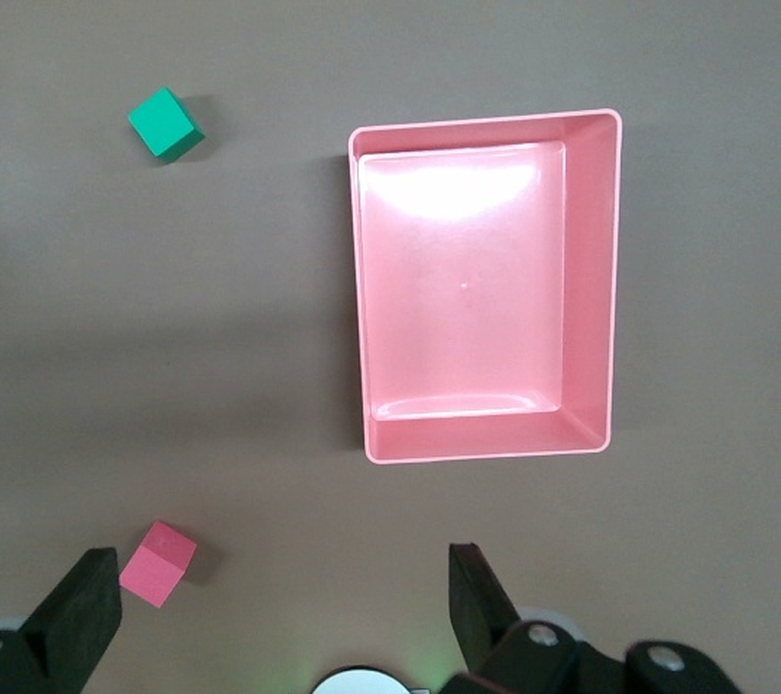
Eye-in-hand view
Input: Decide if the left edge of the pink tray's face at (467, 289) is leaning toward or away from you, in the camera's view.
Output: Toward me
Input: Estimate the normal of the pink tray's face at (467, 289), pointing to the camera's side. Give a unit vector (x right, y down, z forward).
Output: x=0.08, y=0.22, z=-0.97
